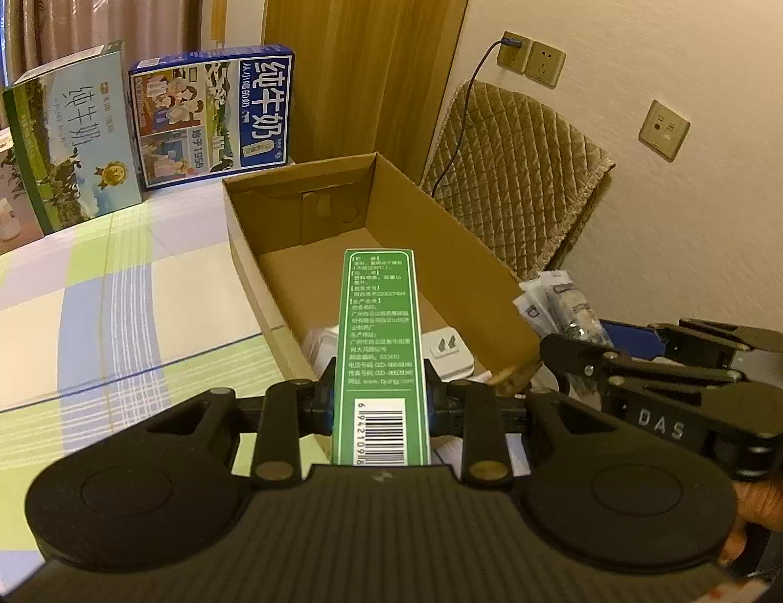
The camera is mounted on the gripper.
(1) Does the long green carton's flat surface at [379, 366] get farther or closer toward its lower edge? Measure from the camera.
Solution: closer
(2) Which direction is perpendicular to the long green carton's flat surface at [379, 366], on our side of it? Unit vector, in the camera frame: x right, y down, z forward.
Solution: x=0.02, y=-0.63, z=-0.78
